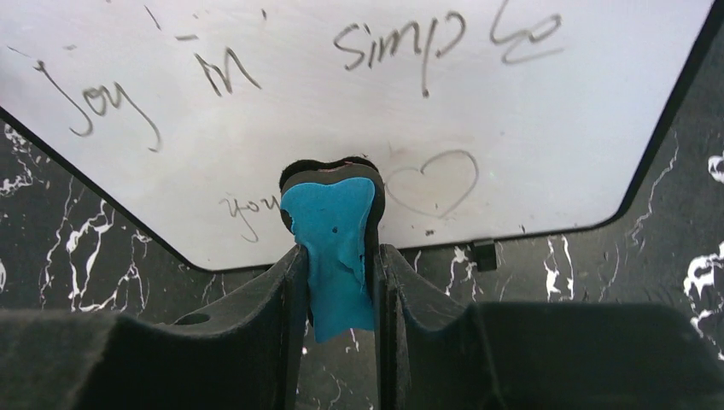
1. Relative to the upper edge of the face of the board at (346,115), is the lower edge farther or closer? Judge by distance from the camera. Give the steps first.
Normal (right, down, forward): [-0.01, 0.78, -0.63]
Result: Farther.
